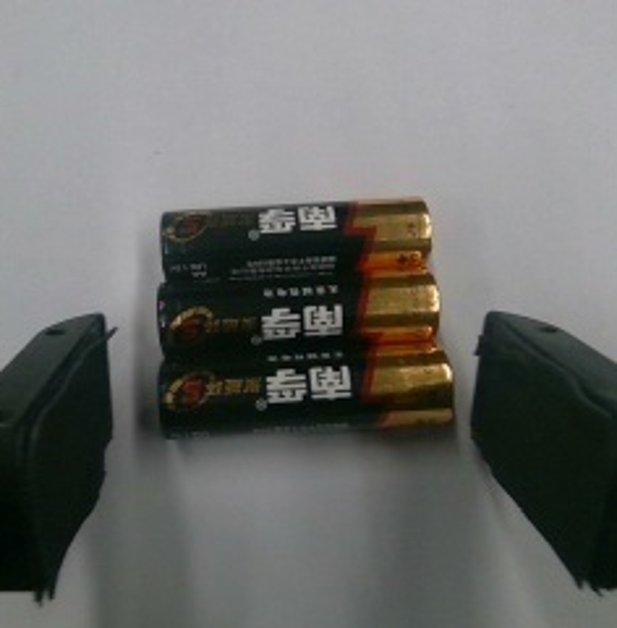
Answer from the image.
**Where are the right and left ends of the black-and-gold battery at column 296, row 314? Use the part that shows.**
column 438, row 307 and column 159, row 321

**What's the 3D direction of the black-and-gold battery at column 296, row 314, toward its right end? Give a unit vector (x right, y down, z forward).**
[0.98, -0.05, 0.17]

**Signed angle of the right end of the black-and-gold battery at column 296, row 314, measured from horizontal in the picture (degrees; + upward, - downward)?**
3

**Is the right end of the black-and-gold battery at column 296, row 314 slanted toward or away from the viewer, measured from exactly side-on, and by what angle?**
away from the viewer by 9°

